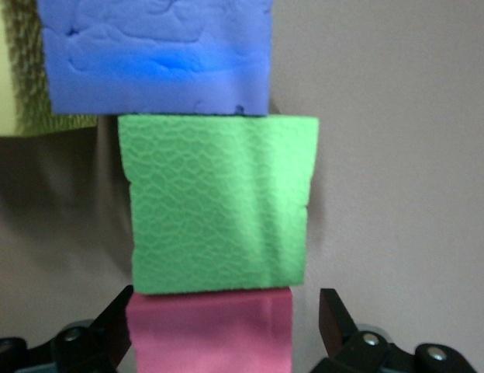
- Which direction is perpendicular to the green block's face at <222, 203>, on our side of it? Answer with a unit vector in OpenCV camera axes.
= x=0.06, y=0.24, z=-0.97
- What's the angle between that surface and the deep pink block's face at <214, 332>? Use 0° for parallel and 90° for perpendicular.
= 1°
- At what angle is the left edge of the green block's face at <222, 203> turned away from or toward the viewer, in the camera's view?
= 0°
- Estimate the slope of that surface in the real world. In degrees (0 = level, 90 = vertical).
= 2°
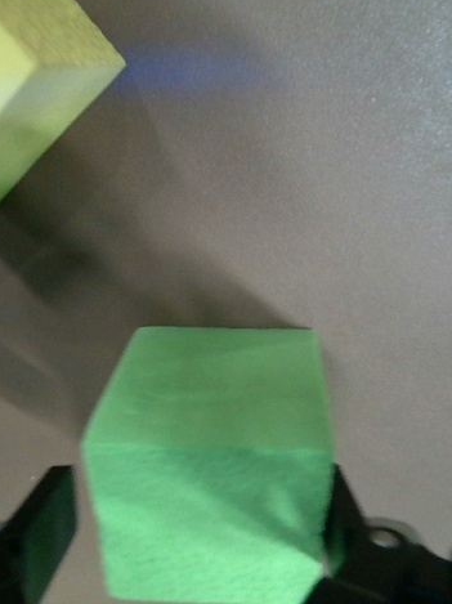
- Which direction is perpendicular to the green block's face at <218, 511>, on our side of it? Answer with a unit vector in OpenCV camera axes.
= x=-0.04, y=0.42, z=-0.90
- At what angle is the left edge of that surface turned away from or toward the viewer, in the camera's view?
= 5° away
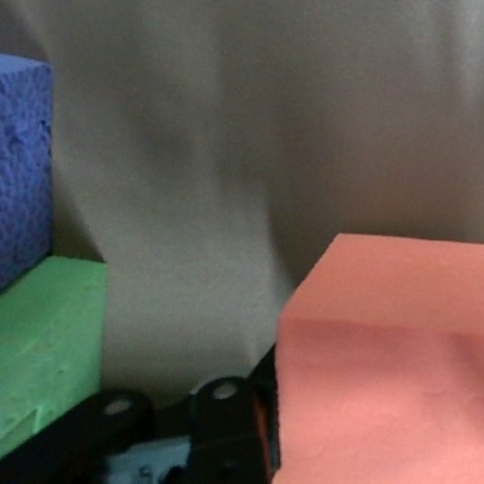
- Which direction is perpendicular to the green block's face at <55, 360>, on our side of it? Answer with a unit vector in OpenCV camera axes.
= x=0.97, y=0.20, z=-0.17
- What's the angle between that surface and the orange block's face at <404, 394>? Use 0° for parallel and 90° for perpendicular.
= 82°
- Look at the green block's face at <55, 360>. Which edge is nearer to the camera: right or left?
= left
